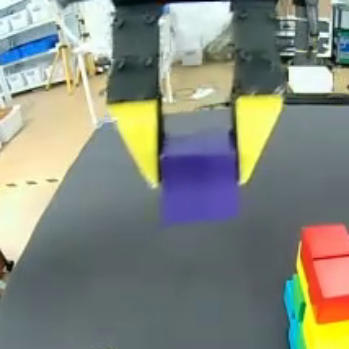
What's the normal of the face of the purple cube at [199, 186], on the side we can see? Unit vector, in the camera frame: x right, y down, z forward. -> x=-0.09, y=0.24, z=-0.97
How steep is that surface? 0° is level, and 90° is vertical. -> 72°.
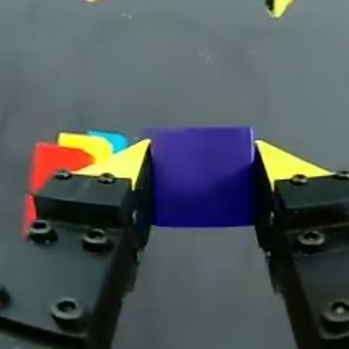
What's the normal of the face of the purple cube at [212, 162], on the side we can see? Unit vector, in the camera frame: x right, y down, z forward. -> x=-0.08, y=-0.34, z=-0.94
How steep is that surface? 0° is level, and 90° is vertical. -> 17°.
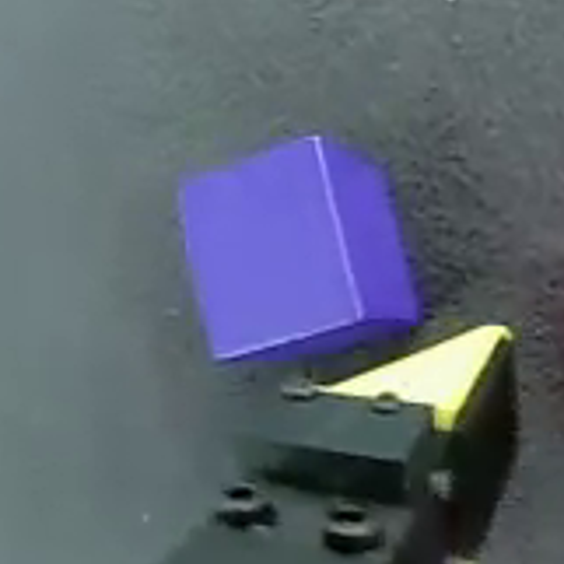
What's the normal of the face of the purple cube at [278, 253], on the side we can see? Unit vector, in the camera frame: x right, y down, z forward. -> x=-0.49, y=-0.06, z=-0.87
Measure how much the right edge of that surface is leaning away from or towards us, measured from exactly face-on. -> 30° towards.
